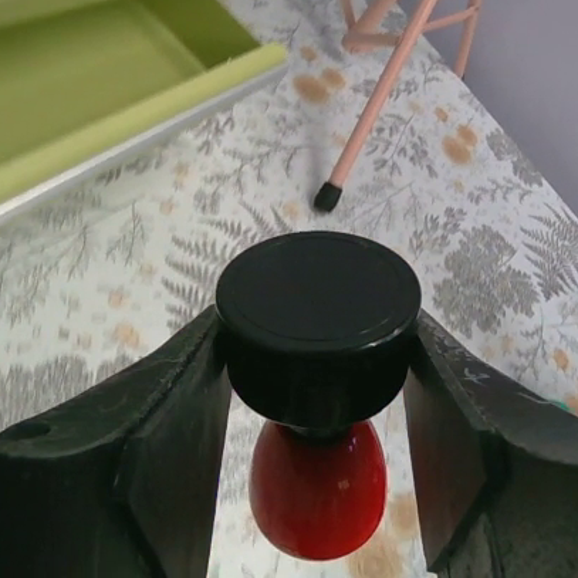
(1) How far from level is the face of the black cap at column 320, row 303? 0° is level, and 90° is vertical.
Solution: 31°
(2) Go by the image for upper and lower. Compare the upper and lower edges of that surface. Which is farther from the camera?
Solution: the upper edge
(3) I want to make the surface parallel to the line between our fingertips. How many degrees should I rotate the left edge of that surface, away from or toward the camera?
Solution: turn it 1° away from the camera
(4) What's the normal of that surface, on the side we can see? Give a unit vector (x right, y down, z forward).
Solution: [-0.02, -0.75, -0.66]
